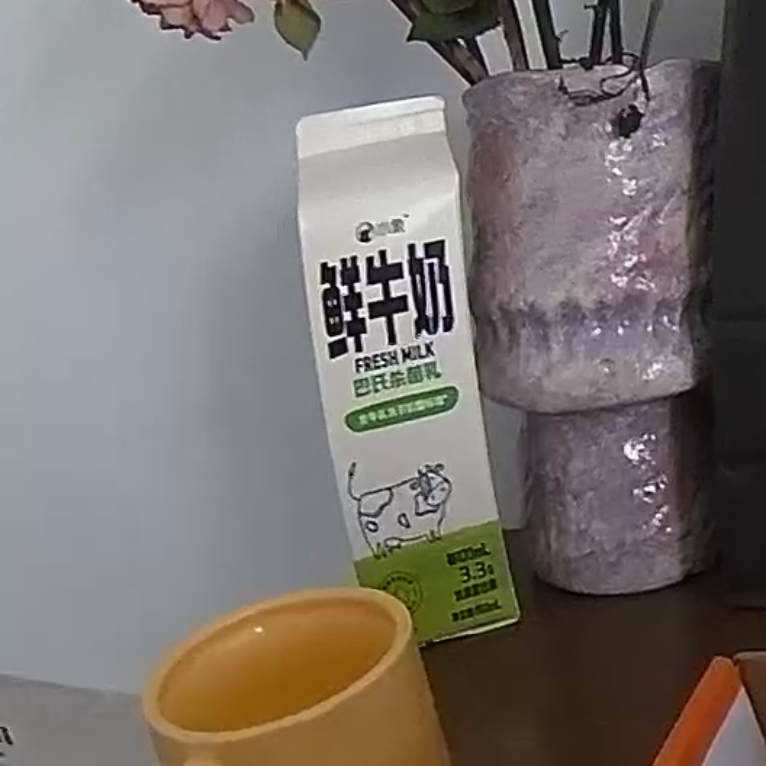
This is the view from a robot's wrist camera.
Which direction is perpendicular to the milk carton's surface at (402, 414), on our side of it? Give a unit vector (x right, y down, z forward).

(0.08, 0.15, -0.98)

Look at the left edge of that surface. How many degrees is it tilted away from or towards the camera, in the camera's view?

Towards the camera by 6°

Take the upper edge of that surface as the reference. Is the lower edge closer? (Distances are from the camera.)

No

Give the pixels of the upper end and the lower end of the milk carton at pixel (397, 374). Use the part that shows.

(379, 104) and (444, 642)

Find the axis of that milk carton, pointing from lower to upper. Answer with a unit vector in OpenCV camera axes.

(-0.16, -0.98, -0.15)

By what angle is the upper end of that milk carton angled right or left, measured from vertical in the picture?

Left by 7°

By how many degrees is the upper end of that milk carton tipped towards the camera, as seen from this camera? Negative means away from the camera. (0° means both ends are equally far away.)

9

